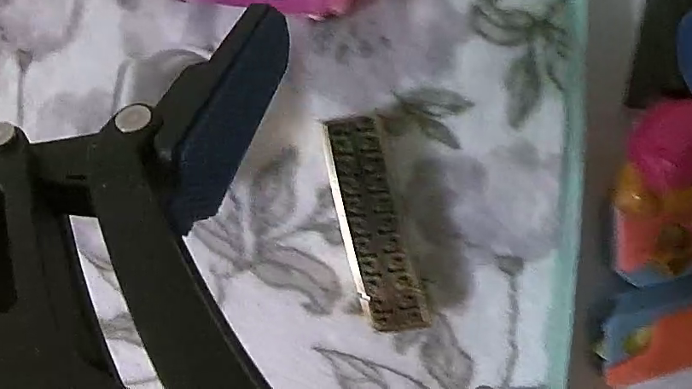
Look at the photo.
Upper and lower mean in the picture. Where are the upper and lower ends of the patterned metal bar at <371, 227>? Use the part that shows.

<349, 117> and <400, 333>

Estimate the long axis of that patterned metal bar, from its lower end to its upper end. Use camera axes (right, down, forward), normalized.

x=-0.17, y=-0.98, z=-0.09

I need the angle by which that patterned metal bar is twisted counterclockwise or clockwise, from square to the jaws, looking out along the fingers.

Counterclockwise by 17 degrees.

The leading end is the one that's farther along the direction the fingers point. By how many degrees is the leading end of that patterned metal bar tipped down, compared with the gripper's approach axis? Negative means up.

-46

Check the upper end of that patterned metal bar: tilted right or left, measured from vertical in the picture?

Left.

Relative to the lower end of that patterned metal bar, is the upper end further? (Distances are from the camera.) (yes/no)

No.

